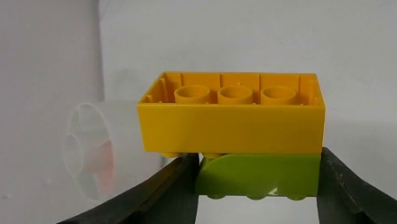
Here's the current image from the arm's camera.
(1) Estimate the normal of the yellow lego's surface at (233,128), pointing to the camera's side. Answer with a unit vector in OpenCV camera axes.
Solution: (-0.21, 0.50, -0.84)
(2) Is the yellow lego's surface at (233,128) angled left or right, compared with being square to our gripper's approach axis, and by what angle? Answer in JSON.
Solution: {"direction": "left", "degrees": 2}
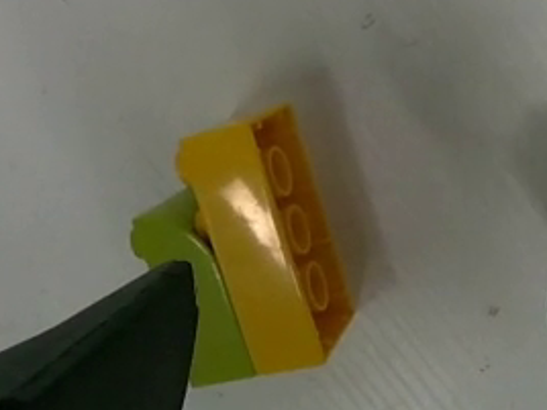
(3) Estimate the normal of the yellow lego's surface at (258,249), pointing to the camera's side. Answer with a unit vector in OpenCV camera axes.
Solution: (-0.31, 0.27, -0.91)
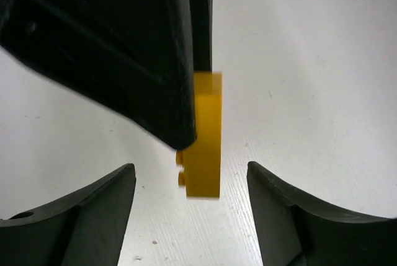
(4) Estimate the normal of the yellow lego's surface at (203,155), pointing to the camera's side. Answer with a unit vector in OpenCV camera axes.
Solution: (0.05, 0.53, -0.85)
